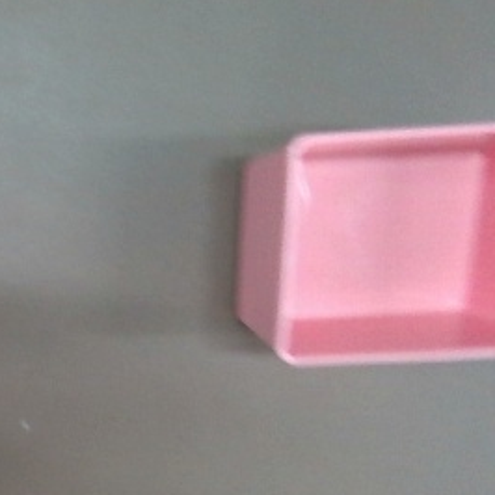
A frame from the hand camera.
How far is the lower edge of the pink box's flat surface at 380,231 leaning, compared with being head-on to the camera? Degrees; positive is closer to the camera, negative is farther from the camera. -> -6
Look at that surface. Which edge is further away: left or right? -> the right edge
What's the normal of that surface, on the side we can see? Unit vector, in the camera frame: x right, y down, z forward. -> (0.39, 0.10, -0.92)
